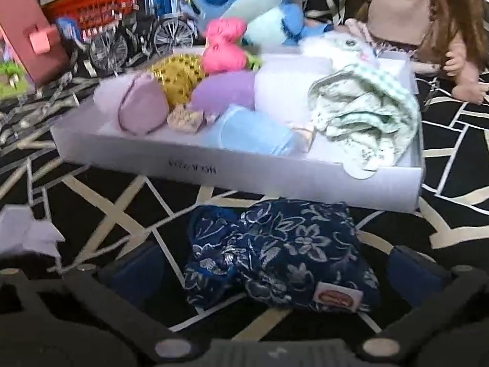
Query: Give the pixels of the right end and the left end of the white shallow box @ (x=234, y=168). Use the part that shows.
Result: (x=419, y=200) and (x=50, y=133)
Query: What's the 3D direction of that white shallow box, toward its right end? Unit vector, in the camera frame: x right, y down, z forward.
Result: (0.91, 0.17, -0.38)
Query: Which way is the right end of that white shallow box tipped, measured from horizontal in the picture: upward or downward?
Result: Down
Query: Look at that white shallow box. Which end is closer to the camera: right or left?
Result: Right
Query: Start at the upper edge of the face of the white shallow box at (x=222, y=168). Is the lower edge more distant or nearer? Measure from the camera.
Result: More distant
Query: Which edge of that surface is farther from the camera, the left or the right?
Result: Left
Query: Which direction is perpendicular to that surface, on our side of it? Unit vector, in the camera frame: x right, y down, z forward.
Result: (-0.36, 0.62, -0.70)
